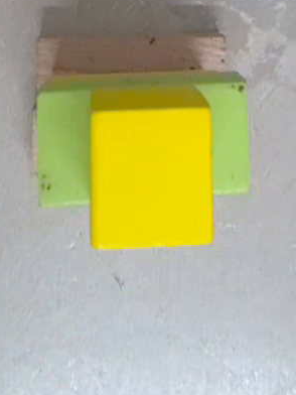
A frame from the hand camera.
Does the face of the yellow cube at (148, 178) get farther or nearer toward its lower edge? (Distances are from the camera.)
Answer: farther
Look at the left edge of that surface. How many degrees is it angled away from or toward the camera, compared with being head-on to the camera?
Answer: toward the camera by 4 degrees
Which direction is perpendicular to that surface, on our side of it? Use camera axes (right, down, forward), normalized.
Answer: [0.07, 0.30, -0.95]
